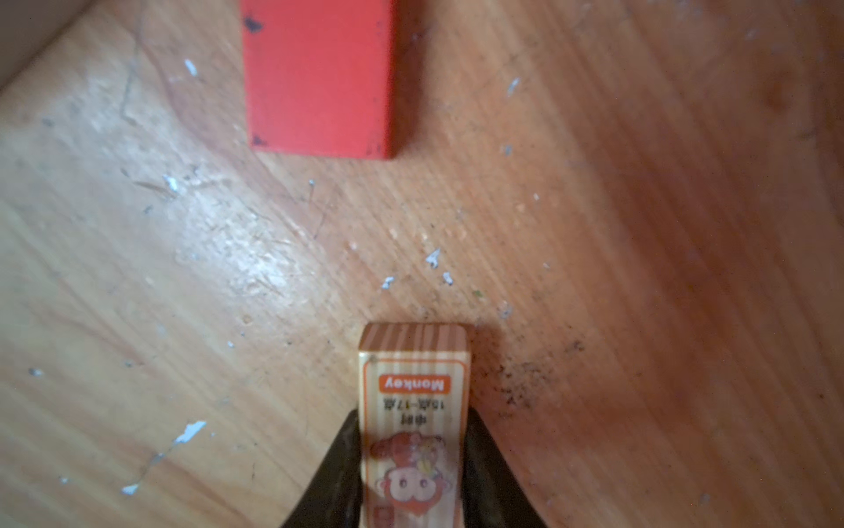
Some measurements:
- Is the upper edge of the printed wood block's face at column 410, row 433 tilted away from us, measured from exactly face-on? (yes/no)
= No
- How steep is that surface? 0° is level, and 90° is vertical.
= 4 degrees
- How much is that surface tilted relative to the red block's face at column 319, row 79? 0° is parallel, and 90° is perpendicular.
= 4 degrees
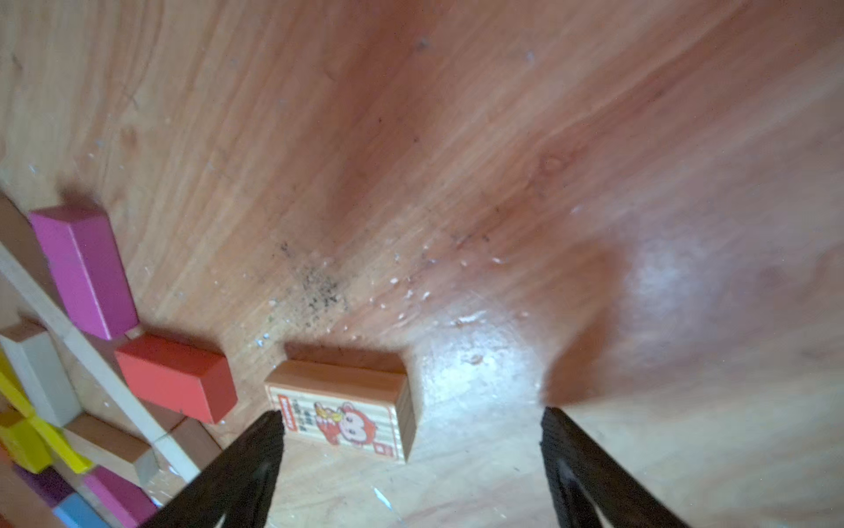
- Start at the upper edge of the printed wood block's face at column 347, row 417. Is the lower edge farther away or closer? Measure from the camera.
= Farther away
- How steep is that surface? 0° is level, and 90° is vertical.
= 1 degree
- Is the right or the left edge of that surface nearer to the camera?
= Right
